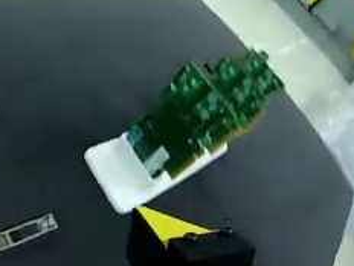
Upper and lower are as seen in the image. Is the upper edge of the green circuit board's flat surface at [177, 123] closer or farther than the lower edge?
closer
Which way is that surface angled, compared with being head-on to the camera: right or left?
left
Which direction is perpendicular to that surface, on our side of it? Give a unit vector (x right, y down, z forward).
(-0.56, 0.27, -0.79)
